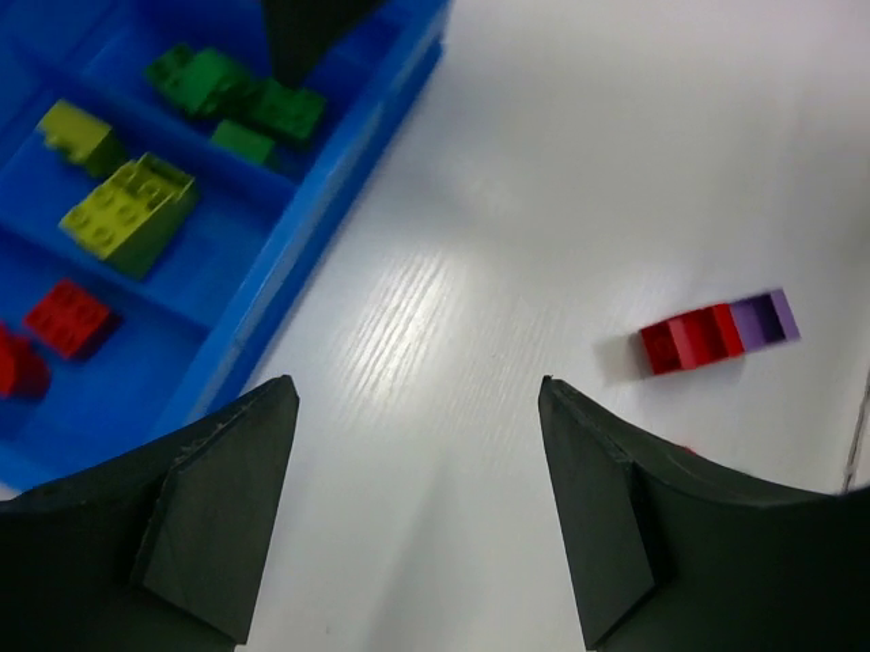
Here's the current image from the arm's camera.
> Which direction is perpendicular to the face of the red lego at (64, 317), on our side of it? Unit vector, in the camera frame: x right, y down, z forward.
x=0.13, y=-0.18, z=-0.97
